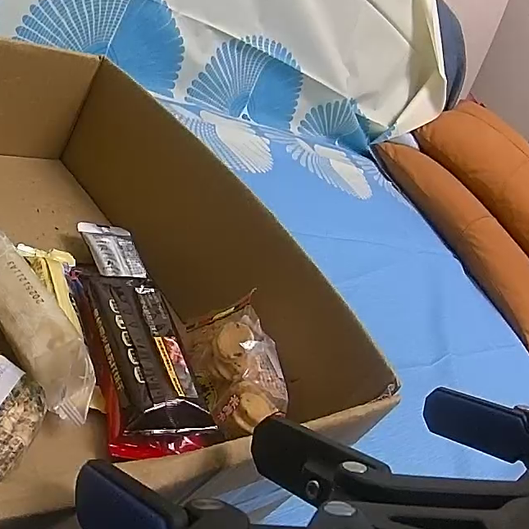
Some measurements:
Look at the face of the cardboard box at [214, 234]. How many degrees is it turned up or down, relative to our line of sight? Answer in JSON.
{"direction": "up", "degrees": 3}
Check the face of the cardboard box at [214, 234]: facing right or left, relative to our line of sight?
left
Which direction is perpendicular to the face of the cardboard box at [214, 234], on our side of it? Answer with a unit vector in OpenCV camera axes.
(-0.59, -0.02, -0.81)
